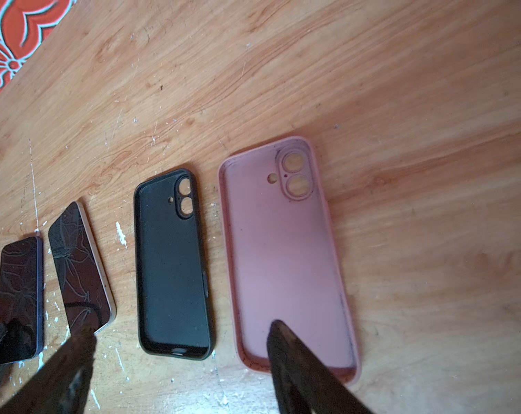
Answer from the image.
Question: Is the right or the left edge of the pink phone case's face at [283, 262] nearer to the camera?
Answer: the right edge

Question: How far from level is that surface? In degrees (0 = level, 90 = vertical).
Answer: 1°

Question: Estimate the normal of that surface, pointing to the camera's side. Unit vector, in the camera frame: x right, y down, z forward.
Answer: (-0.23, -0.15, -0.96)

